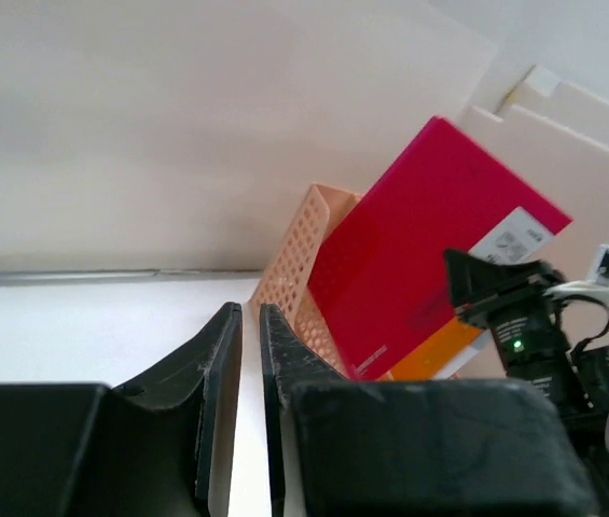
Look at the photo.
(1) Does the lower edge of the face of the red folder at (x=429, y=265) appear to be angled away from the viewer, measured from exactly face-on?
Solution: nope
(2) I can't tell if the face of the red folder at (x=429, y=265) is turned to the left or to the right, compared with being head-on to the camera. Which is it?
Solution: left
